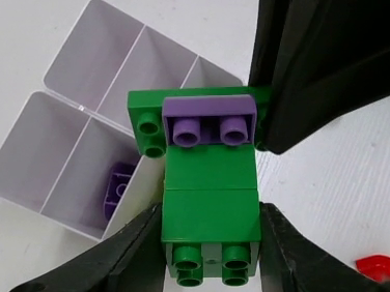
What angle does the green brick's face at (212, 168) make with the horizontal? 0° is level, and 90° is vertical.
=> 19 degrees
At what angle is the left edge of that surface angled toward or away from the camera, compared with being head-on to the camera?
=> 2 degrees away
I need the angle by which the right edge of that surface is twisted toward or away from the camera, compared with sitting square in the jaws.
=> 1 degree away
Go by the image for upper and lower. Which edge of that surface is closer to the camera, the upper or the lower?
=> lower
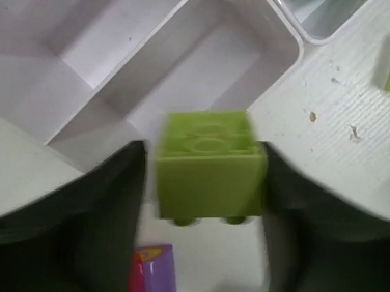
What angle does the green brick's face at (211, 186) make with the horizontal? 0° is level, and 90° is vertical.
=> 6 degrees
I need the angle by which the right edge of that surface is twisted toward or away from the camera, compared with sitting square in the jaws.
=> 1 degree away
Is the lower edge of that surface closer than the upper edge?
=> no
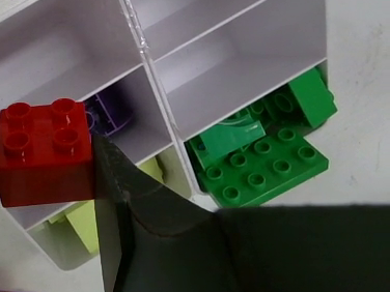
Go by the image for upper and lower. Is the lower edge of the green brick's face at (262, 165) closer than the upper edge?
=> yes
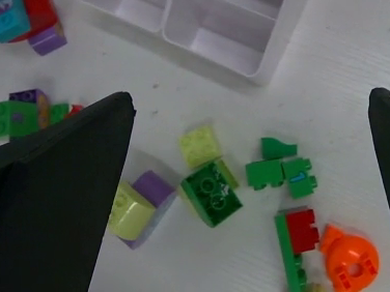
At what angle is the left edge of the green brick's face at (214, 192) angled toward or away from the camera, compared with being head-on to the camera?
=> 1 degree away
